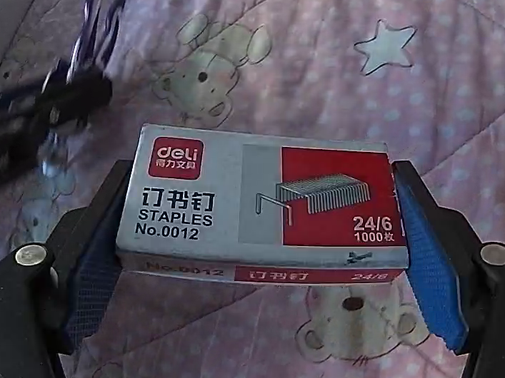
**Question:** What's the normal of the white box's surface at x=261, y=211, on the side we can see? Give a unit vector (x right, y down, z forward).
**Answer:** x=0.06, y=-0.51, z=-0.86

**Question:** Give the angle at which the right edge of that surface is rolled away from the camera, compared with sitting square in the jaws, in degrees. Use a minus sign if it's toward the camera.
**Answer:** 4

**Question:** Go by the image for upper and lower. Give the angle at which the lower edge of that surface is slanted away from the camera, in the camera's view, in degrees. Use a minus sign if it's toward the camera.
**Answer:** -28

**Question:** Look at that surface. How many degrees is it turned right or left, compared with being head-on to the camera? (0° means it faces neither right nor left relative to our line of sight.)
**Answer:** 5° right

